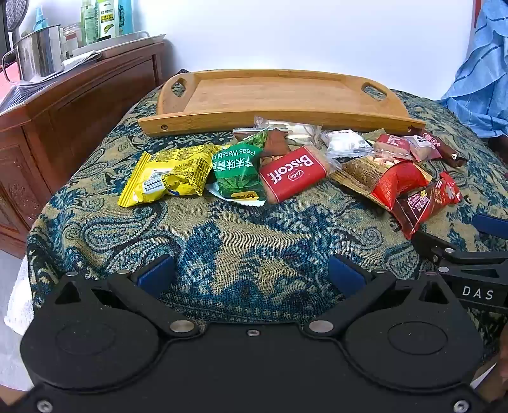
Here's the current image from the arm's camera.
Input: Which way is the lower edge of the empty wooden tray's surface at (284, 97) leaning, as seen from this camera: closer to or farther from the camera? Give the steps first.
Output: Normal (right, down, forward): x=0.00, y=-0.73, z=-0.68
Result: closer to the camera
